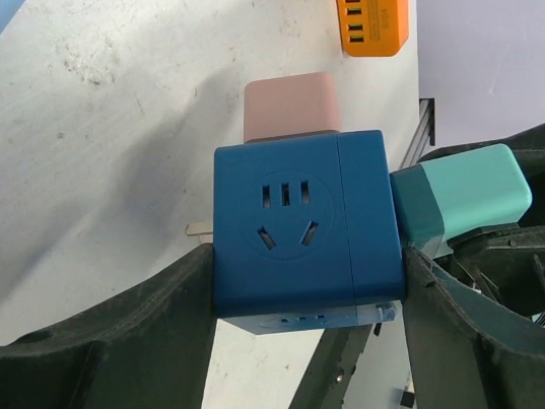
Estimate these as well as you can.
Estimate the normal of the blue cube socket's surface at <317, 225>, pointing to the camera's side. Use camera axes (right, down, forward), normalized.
[-0.18, -0.37, -0.91]
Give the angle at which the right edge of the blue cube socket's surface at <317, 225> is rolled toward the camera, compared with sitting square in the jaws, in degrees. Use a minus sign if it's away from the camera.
3
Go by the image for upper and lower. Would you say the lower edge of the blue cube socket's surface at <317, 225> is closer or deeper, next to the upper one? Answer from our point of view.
Closer
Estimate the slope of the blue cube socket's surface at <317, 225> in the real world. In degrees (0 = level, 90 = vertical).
76°
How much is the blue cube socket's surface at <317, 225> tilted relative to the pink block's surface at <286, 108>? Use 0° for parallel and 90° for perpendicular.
8°
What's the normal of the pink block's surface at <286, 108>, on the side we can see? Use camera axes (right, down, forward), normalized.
[-0.14, -0.50, -0.86]
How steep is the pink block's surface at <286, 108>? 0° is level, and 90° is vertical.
77°
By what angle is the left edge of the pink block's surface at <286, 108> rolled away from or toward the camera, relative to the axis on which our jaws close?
2° away from the camera
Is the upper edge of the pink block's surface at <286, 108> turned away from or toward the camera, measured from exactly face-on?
Away from the camera
